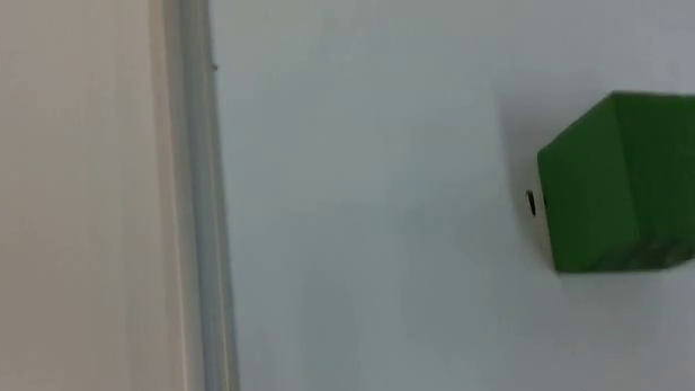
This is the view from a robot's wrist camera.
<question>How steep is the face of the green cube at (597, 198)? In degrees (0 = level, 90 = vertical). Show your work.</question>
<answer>Normal (right, down, forward): x=-0.98, y=0.04, z=-0.22
Up: x=0.23, y=-0.38, z=-0.90
Result: 88°</answer>
